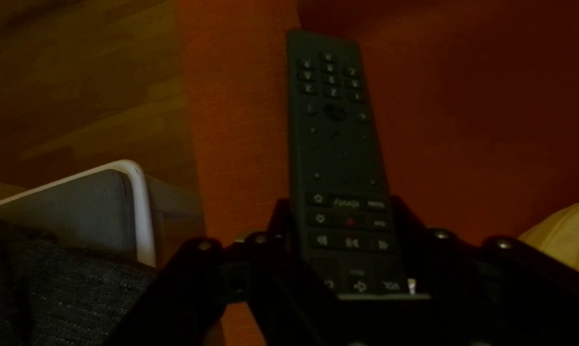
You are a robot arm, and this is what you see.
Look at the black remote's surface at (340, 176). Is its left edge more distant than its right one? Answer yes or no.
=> no
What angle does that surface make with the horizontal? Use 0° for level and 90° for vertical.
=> 28 degrees
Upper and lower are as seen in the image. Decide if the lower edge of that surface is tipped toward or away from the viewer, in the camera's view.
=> toward
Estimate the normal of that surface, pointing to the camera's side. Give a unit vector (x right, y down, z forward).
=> x=0.17, y=-0.52, z=-0.84
